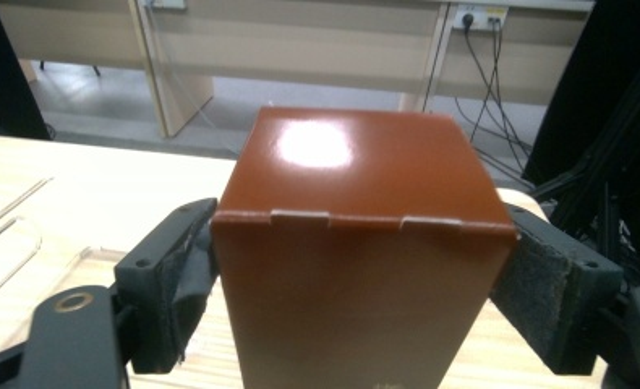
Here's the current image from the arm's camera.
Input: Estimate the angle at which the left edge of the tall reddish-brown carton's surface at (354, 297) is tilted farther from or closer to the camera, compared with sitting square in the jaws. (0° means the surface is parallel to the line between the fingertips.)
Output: farther by 3°
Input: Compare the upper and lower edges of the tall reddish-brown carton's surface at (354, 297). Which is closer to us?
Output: upper
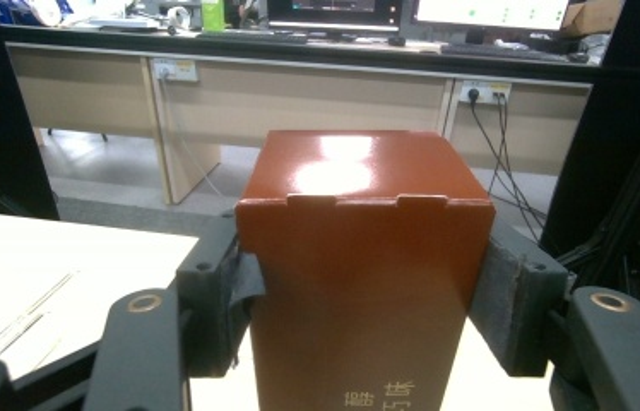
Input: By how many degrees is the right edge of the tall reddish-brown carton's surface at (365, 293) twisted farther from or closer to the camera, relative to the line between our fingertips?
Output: farther by 3°
